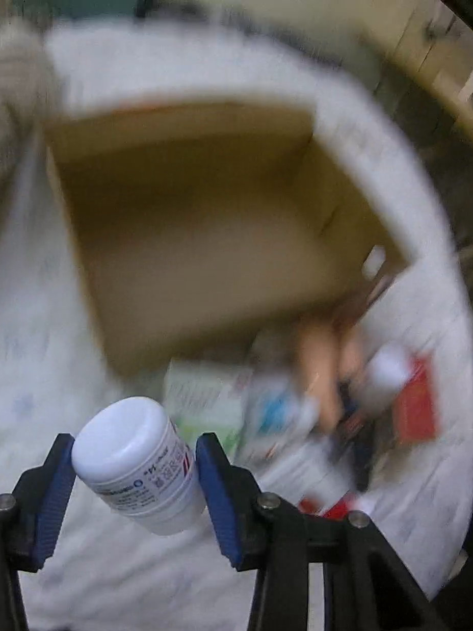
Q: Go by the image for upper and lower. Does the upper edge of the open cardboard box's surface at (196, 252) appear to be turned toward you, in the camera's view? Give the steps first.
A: Normal (right, down, forward): [0.25, -0.38, -0.89]
Result: No
